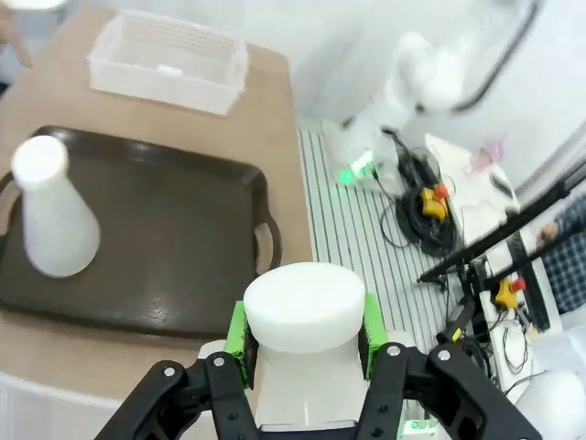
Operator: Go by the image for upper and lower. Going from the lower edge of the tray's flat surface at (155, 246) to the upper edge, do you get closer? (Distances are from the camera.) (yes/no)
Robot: no
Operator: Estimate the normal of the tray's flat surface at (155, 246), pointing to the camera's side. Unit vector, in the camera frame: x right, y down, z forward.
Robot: x=0.42, y=-0.49, z=-0.76
